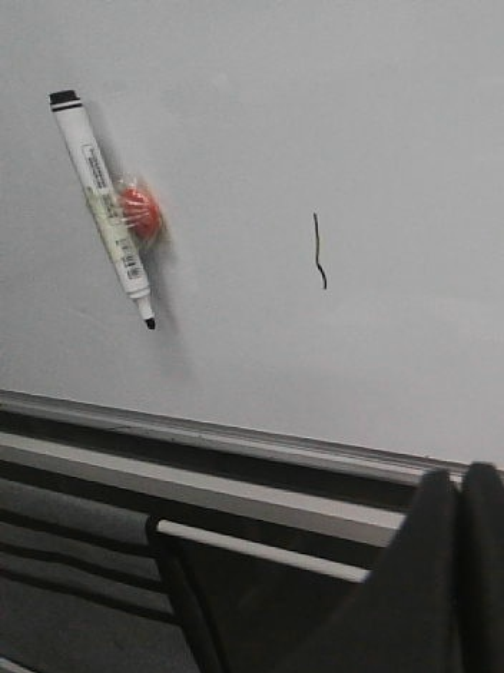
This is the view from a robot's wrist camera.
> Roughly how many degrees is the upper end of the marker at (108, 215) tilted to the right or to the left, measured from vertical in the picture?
21 degrees to the left
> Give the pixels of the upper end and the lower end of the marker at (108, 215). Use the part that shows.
(62, 91) and (151, 329)
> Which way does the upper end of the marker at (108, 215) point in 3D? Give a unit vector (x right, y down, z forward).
[-0.27, -0.91, -0.33]
